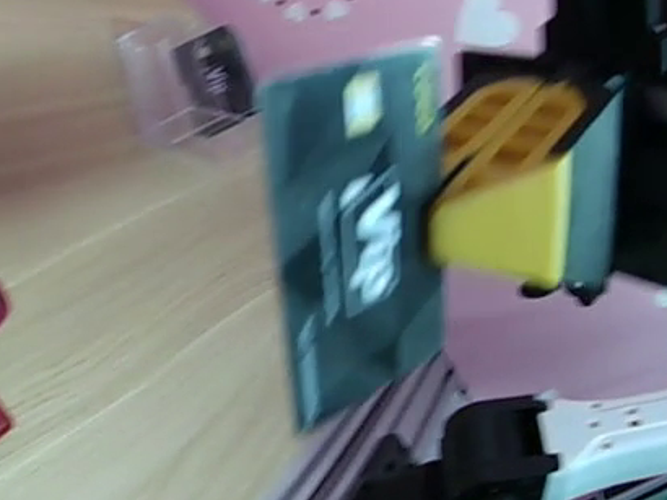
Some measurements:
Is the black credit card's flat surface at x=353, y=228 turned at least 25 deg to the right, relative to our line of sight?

Yes.

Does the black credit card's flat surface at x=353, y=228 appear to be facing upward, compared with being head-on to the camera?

No.

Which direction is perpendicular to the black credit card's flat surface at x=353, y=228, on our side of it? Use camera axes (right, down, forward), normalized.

[0.67, 0.30, -0.68]

